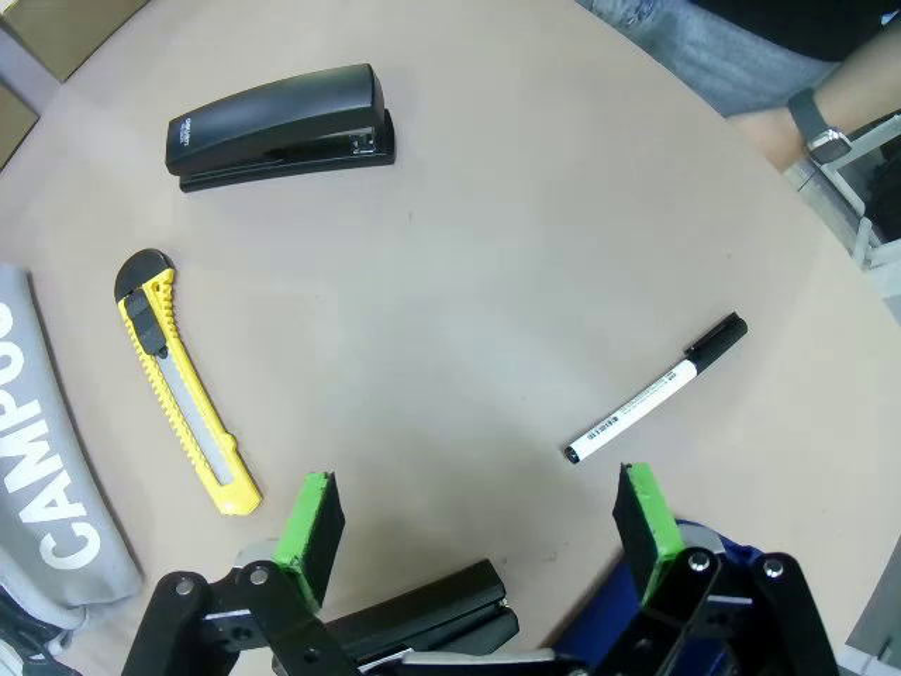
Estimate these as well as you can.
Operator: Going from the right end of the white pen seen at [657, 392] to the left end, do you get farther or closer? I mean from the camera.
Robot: Closer
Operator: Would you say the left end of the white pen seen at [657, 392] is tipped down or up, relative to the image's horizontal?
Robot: Down
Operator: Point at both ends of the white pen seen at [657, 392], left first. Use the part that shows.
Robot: [567, 458] and [743, 321]
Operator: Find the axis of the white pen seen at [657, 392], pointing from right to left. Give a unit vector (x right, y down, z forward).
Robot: [-0.84, 0.53, -0.11]
